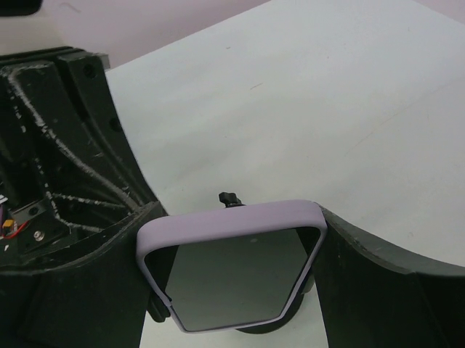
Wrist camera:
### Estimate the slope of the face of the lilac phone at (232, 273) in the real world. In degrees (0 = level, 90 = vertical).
81°.

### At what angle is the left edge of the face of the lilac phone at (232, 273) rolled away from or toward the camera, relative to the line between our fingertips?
9° toward.

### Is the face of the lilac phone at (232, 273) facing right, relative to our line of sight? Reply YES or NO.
YES

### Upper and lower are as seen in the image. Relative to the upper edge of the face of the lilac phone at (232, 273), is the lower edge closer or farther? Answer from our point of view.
Farther.

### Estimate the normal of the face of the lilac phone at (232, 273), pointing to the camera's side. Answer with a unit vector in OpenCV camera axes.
[0.15, 0.70, -0.69]

